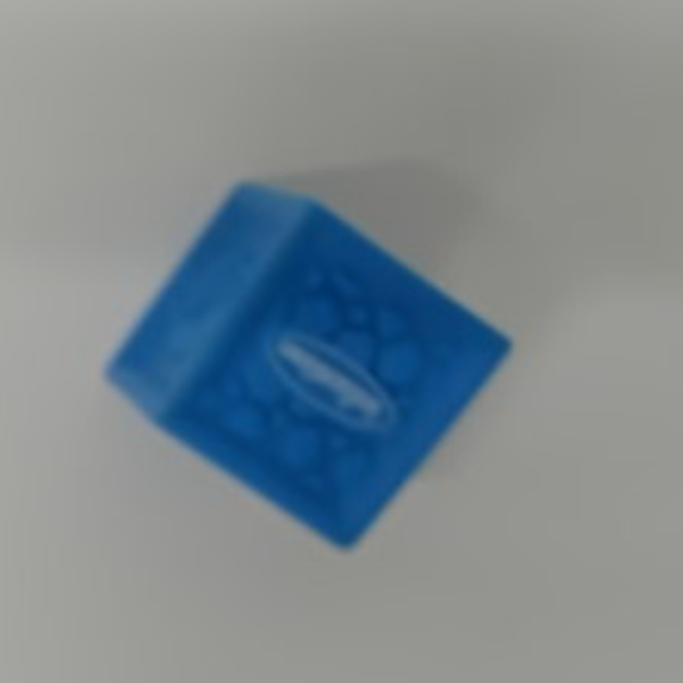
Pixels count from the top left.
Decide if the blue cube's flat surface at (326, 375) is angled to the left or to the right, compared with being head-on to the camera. To the right.
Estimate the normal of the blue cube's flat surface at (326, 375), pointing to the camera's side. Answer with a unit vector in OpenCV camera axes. x=0.38, y=0.13, z=-0.92
